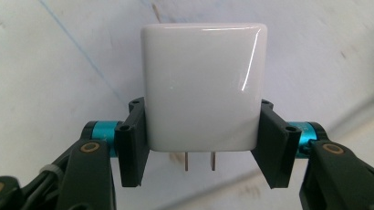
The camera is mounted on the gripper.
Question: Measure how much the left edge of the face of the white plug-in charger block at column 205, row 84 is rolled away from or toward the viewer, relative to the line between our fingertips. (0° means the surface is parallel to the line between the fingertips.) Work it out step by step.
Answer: Normal (right, down, forward): (-0.01, 0.25, -0.97)
Line between the fingertips: (1.00, 0.00, 0.03)
Result: away by 2 degrees

